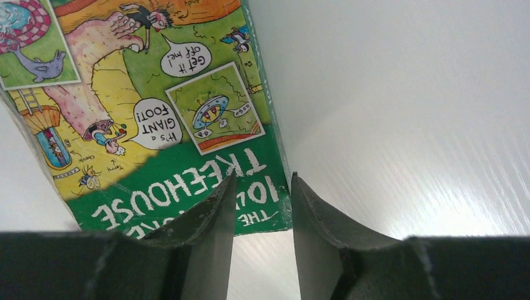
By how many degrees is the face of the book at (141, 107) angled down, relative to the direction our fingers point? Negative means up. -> -34
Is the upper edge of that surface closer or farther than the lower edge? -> closer
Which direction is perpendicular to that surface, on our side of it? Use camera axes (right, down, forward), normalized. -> [-0.03, 0.29, -0.96]
